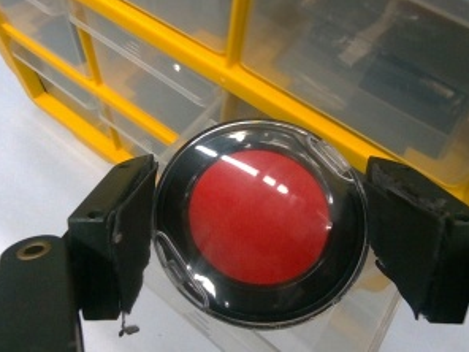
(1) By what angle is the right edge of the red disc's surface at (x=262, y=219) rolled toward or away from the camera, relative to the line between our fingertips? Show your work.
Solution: Normal (right, down, forward): (0.00, -0.42, -0.91)
Line between the fingertips: (1.00, 0.00, 0.04)
Result: Toward the camera by 2°.
